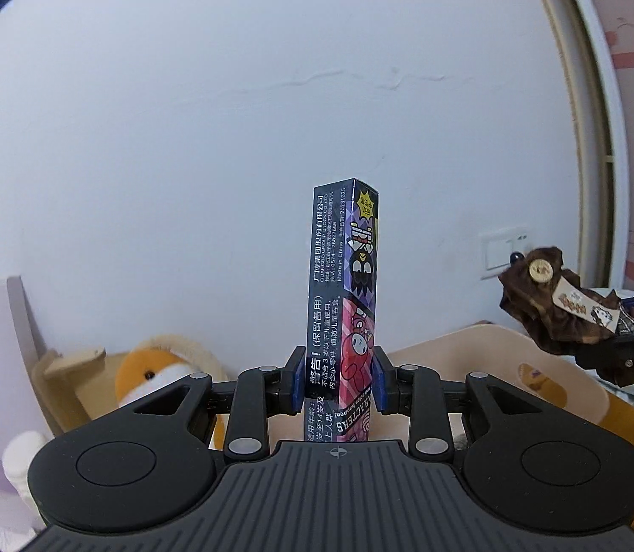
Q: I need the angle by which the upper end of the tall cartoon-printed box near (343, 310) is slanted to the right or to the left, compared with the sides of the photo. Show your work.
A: Ends: upper (346, 178); lower (339, 442)
Result: 2° to the right
